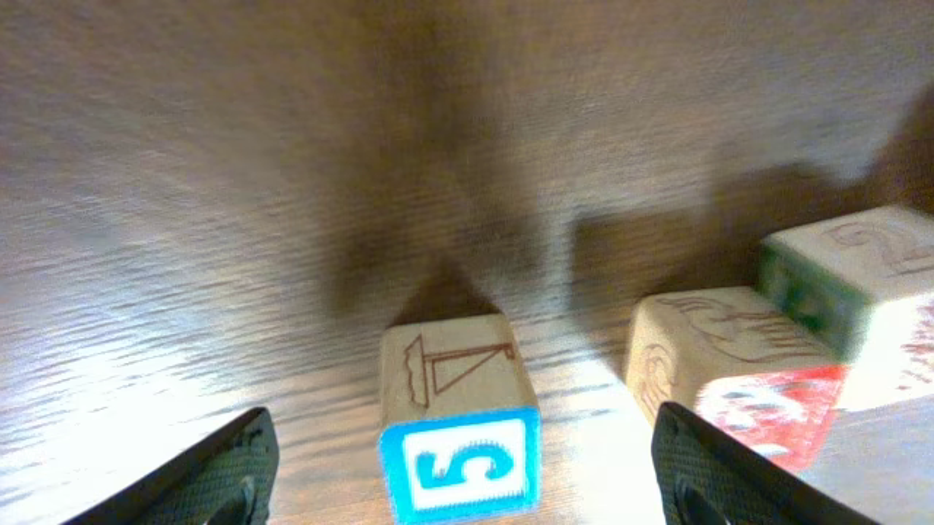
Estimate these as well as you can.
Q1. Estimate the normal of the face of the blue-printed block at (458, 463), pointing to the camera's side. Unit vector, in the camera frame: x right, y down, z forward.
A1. x=0.13, y=0.44, z=-0.89

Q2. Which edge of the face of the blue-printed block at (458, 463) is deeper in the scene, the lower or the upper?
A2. Lower.

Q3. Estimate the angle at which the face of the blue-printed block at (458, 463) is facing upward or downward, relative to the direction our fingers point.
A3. 0 degrees.

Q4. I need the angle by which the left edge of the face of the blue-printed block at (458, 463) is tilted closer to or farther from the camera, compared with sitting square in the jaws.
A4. Closer by 8 degrees.

